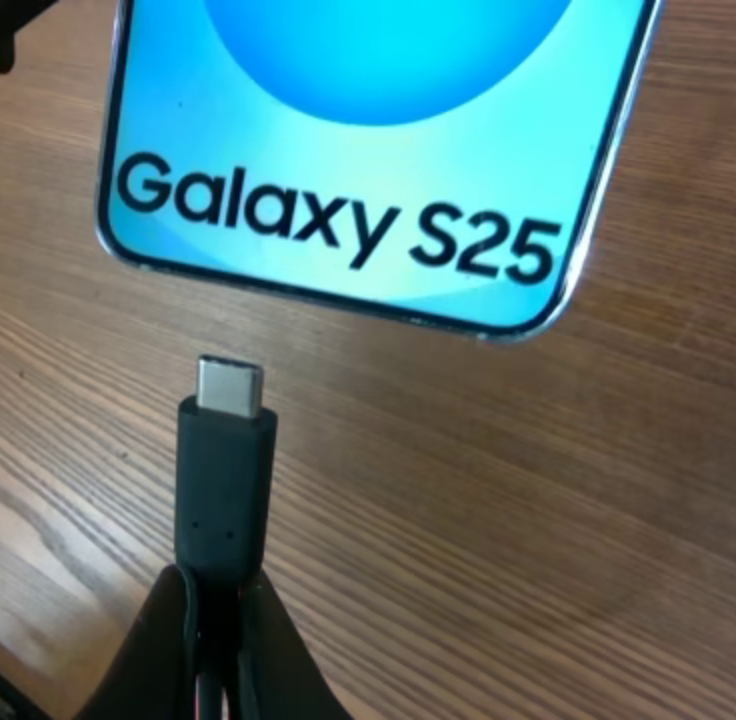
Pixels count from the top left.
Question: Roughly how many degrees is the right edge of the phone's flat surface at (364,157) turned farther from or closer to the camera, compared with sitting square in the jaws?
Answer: closer by 11 degrees

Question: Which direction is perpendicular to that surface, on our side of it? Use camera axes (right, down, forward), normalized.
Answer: x=0.03, y=0.17, z=-0.98

